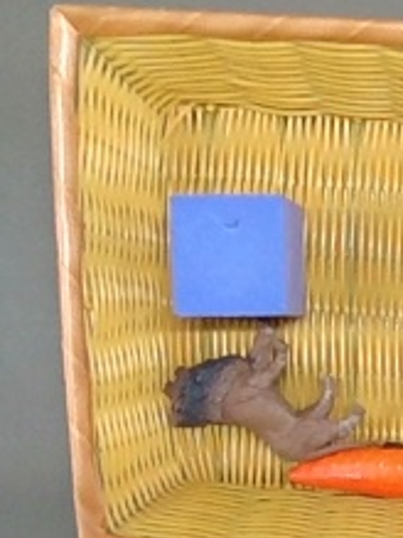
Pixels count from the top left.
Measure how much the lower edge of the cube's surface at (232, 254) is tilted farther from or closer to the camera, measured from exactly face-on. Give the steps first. Normal (right, down, forward): x=-0.26, y=-0.07, z=-0.96
Result: 5 deg closer to the camera
